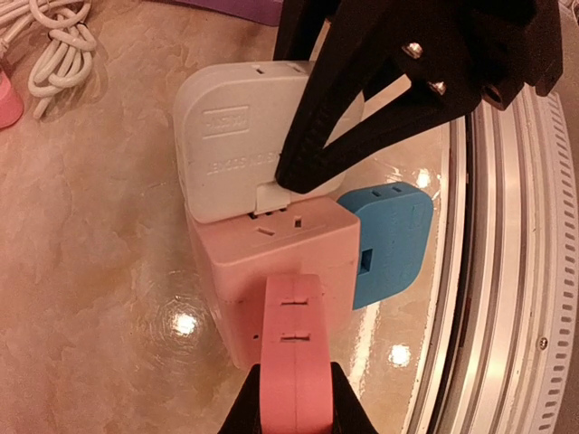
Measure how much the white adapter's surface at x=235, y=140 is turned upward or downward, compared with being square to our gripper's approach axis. down by 19 degrees
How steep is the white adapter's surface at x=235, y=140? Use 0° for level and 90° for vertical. 60 degrees
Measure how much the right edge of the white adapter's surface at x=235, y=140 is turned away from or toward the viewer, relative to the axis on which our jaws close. away by 26 degrees
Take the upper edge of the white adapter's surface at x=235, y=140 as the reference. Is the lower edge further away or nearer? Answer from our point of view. further away
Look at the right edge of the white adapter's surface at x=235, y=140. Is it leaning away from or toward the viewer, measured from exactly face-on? away
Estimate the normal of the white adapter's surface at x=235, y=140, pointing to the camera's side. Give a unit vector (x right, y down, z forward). x=0.44, y=0.63, z=-0.64
